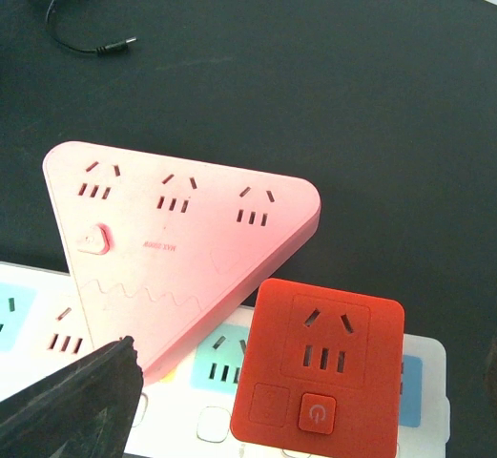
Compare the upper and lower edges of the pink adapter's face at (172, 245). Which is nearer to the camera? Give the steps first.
Normal (right, down, forward): x=-0.05, y=-0.41, z=-0.91
Result: lower
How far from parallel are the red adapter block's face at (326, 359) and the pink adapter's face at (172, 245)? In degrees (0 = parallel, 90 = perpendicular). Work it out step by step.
Normal (right, down, forward): x=-0.06, y=-0.41, z=-0.91
Other normal: x=-0.05, y=-0.41, z=-0.91
Result: 0 deg
